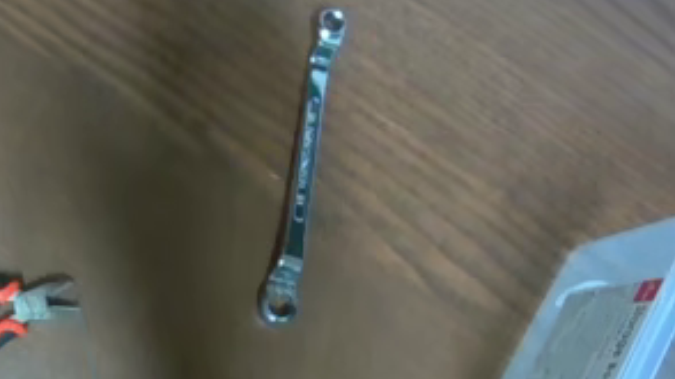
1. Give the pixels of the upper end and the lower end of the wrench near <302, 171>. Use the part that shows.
<329, 9> and <276, 325>
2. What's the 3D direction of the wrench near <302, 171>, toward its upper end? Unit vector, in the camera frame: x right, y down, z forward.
[0.13, -0.93, 0.35]
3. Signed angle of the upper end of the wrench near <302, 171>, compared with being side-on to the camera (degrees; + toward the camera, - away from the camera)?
-22
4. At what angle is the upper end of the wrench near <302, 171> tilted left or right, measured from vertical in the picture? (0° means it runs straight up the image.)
10° right
